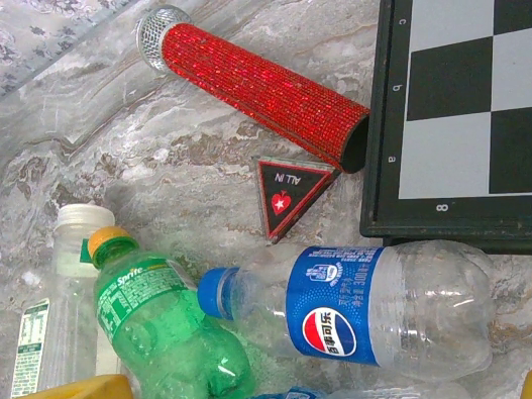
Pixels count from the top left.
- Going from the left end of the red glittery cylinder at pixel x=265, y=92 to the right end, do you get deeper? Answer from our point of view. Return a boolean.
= False
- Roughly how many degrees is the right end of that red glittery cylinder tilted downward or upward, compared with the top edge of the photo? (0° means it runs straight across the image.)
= Downward by 28 degrees
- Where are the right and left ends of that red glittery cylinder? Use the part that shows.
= x=372, y=149 and x=138, y=25
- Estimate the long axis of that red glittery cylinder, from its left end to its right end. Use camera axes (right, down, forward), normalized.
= x=0.65, y=0.47, z=-0.60
